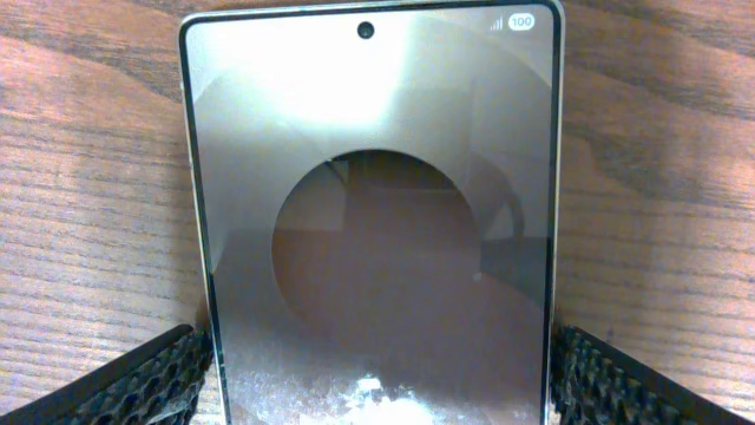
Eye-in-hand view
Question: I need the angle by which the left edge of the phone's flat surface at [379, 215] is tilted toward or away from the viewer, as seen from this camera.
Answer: 1 degree away

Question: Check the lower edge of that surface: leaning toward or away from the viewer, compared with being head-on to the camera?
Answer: away

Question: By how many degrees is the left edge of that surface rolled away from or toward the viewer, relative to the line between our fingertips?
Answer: 1 degree away

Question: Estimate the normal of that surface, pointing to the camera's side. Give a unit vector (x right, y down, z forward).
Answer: (-0.02, 0.20, -0.98)

